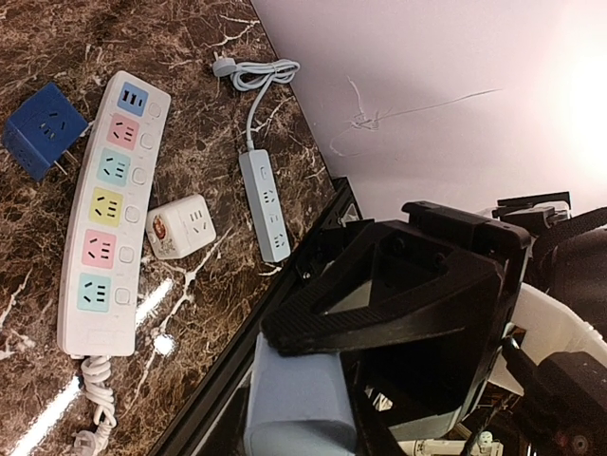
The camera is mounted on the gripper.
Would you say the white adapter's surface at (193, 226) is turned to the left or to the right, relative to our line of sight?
To the right.

